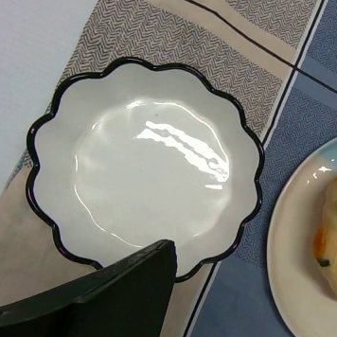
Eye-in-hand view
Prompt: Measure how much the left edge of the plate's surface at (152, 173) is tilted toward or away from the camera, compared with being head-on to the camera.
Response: 2° away.

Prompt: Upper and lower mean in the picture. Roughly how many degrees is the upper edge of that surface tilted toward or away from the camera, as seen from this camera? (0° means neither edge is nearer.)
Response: 2° away.

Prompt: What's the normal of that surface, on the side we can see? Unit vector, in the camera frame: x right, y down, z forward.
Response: (0.00, -0.05, -1.00)

